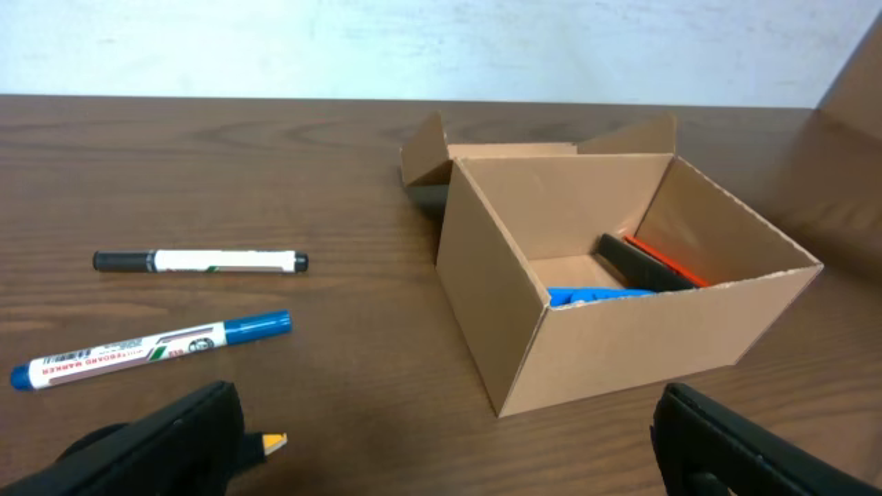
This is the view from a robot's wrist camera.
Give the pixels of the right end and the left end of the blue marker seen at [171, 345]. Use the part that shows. [290, 319] and [11, 379]
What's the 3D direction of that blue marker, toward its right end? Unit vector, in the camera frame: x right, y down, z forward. [0.90, -0.16, 0.40]
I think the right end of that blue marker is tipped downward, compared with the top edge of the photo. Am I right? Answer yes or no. no
